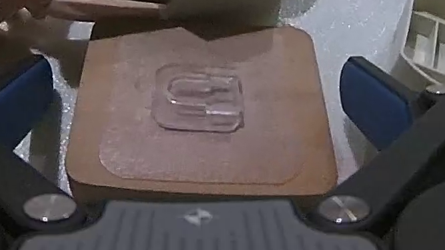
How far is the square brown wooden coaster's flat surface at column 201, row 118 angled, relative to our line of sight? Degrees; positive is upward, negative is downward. 34
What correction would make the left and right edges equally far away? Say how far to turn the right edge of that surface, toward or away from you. Turn it 7 deg toward me
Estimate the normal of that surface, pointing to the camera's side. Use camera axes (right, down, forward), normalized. (0.13, -0.54, -0.83)
